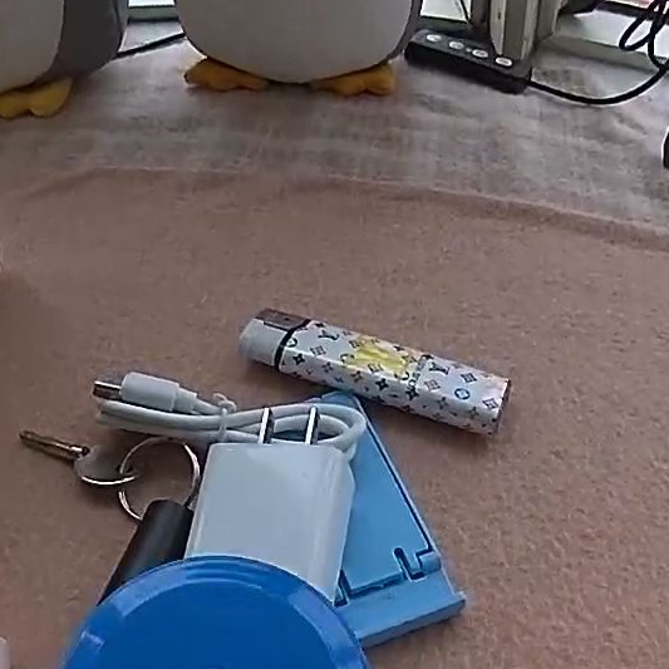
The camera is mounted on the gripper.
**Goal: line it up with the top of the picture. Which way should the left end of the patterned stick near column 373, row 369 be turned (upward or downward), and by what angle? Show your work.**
Ends: left column 241, row 329; right column 504, row 412
Result: turn it downward by 17 degrees

